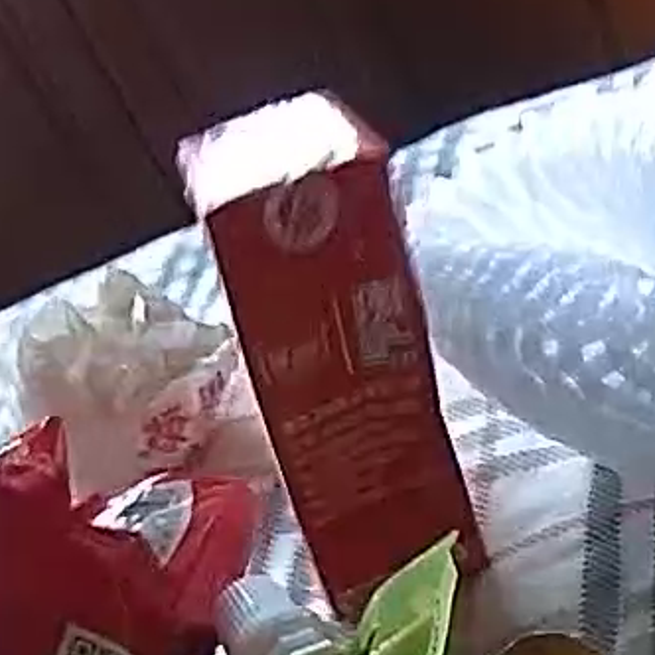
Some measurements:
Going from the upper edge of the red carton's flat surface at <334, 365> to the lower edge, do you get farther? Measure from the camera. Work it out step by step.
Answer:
Normal (right, down, forward): [0.16, 0.36, -0.92]
Result: Yes
